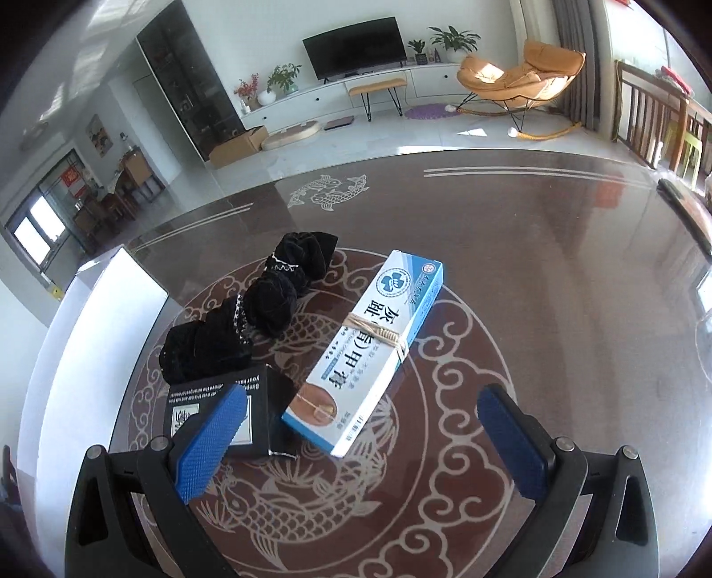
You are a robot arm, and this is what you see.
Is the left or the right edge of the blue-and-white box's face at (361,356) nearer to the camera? Right.
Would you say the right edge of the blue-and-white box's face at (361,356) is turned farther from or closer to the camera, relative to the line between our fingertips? Closer.
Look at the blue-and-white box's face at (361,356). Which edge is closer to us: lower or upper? Lower.
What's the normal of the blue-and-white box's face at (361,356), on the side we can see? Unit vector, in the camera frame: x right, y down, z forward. x=-0.27, y=-0.59, z=-0.76
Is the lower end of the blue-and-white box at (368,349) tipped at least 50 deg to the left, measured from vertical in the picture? No.
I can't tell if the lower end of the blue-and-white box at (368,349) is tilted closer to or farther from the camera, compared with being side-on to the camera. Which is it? Closer.
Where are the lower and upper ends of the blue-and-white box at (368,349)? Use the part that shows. (312,444) and (422,251)
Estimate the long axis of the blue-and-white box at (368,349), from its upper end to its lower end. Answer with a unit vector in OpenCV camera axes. x=-0.49, y=0.76, z=-0.42
